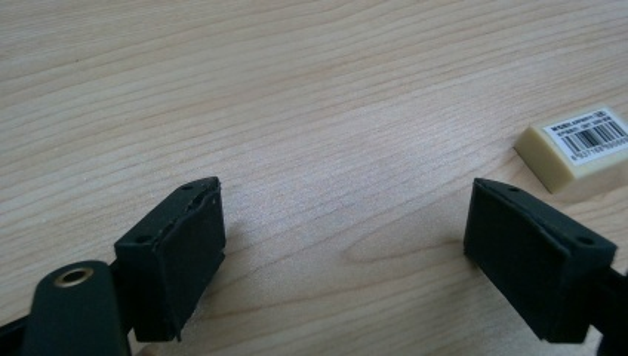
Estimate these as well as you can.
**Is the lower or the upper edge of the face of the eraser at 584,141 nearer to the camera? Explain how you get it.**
Normal (right, down, forward): (-0.01, -0.46, -0.89)
Result: the lower edge

